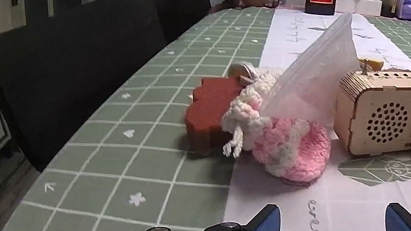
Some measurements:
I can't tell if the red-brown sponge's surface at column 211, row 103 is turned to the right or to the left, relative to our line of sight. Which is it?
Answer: To the left.
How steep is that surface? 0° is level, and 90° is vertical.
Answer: 4°.
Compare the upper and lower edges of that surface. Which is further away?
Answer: The upper edge.
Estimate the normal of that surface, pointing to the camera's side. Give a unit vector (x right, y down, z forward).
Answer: [-0.15, -0.87, -0.47]
